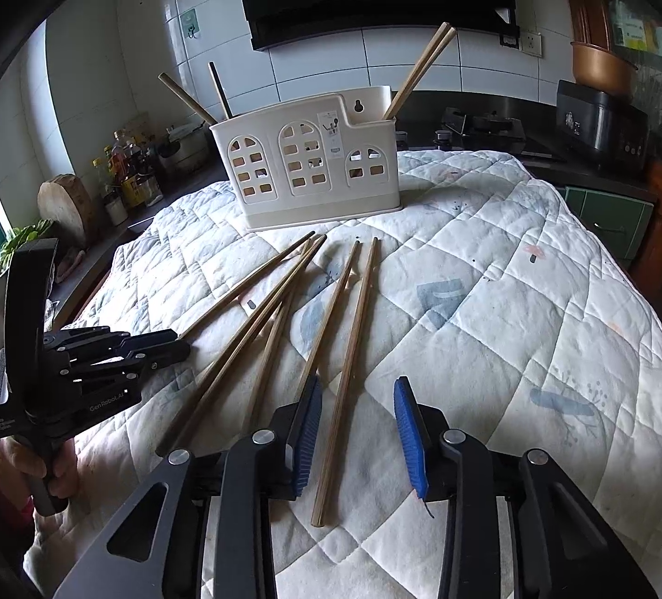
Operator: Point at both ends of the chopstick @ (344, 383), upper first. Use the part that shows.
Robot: (374, 237) and (314, 526)
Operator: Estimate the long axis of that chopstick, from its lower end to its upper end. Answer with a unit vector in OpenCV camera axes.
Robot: (0.22, -0.70, 0.68)
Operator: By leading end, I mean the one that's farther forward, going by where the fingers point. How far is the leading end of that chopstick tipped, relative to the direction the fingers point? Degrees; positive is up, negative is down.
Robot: 34
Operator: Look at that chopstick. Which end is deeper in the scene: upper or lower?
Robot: Upper.
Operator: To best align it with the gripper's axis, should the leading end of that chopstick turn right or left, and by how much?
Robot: Turn it left by 11°.
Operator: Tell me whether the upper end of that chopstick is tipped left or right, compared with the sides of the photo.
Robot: Right.
